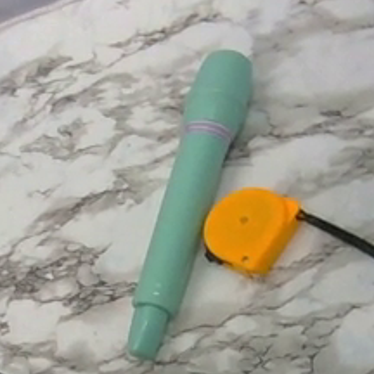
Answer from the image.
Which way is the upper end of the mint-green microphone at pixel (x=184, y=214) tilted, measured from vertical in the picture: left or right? right
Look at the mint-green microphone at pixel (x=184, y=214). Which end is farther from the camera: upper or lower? upper
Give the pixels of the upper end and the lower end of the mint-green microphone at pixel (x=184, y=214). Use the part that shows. (x=235, y=52) and (x=139, y=358)
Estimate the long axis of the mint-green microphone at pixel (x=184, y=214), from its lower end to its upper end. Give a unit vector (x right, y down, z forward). [0.26, -0.87, 0.42]
